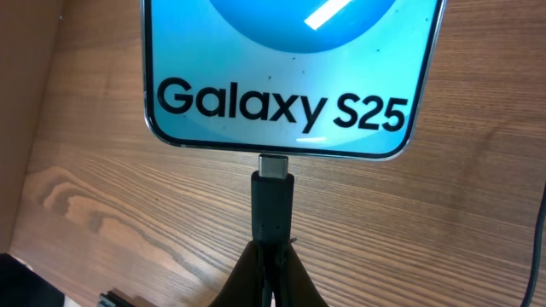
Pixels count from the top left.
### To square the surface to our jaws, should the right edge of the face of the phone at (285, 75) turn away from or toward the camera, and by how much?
0°

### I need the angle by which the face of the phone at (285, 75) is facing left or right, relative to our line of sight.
Right by 3°

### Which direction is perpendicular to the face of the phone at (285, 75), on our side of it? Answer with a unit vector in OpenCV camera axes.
x=0.00, y=0.29, z=-0.96

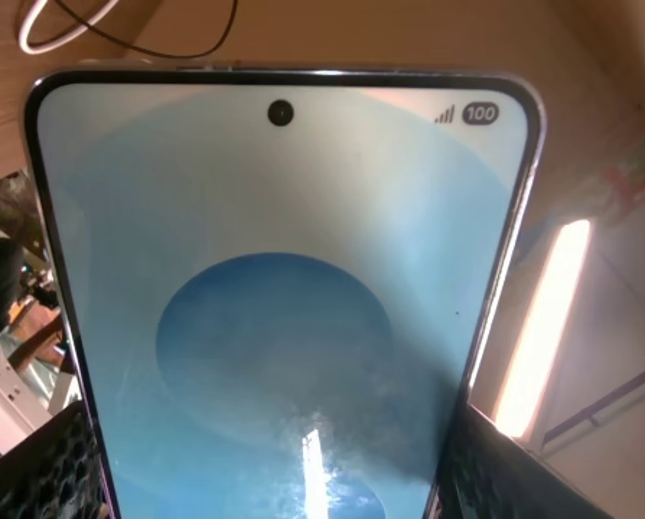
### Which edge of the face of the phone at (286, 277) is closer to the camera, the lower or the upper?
The upper edge

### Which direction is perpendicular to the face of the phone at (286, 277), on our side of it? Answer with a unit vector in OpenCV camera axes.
x=0.07, y=0.43, z=-0.90

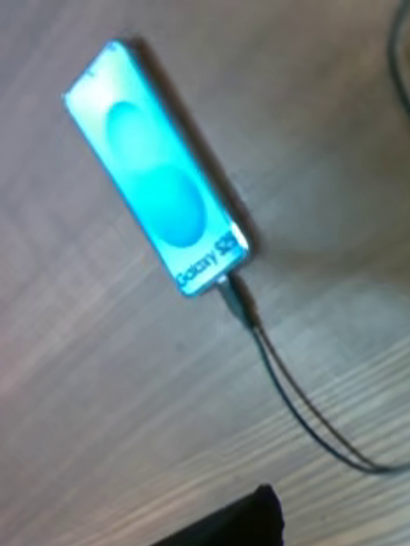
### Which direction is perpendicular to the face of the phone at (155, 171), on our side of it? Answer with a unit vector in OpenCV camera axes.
x=-0.75, y=0.21, z=-0.63

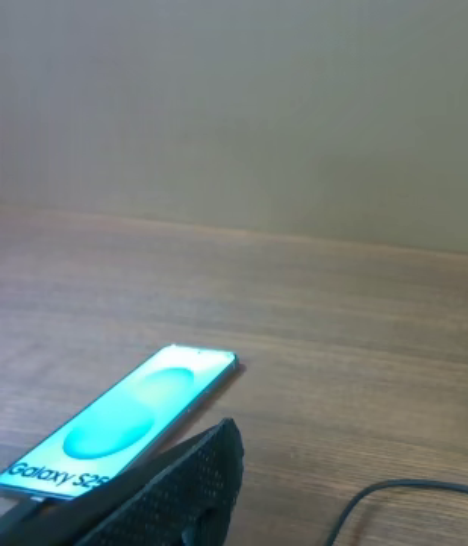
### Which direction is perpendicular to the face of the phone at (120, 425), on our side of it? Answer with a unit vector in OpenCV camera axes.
x=-0.15, y=-0.90, z=-0.41

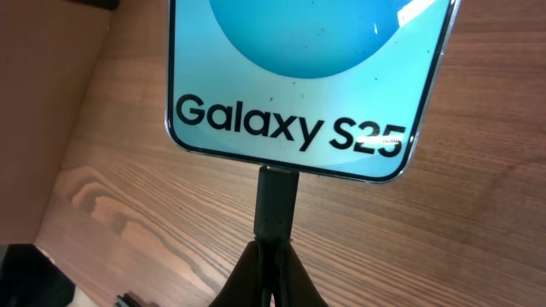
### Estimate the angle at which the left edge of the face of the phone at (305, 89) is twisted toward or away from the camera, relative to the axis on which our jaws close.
Away from the camera by 13°

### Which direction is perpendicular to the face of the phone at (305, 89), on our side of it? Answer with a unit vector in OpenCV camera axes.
x=-0.22, y=0.20, z=-0.96

